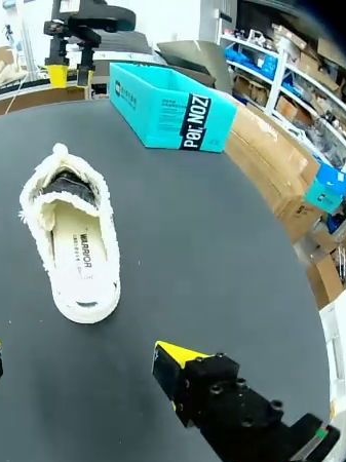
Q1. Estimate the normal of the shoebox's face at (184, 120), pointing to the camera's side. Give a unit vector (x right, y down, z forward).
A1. (0.34, 0.80, -0.49)

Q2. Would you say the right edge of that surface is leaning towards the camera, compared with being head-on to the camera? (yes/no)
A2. no

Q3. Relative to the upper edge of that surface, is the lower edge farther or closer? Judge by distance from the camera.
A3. farther

